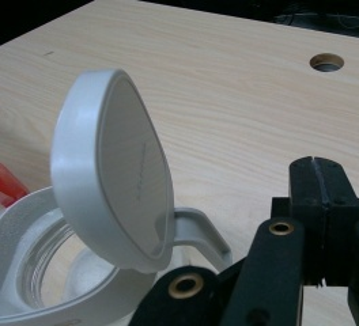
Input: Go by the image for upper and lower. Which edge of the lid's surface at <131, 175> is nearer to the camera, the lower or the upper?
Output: lower
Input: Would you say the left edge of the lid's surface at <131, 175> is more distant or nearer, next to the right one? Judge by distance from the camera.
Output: nearer
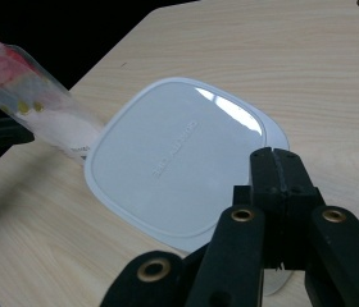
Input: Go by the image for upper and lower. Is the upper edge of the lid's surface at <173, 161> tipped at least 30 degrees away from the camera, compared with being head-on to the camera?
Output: no
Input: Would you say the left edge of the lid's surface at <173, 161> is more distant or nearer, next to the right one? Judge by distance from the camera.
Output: more distant
